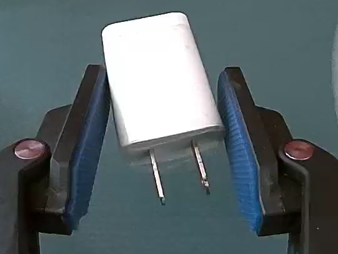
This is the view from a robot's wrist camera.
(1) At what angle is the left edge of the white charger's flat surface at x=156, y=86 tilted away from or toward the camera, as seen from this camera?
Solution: Away by 4°.
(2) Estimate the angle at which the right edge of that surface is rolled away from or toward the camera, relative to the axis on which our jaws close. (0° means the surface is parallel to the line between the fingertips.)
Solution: Toward by 3°.
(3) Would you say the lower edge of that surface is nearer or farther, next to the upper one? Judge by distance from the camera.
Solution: Nearer.
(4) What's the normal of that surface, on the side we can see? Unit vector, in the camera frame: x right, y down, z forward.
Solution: [-0.03, -0.39, -0.92]
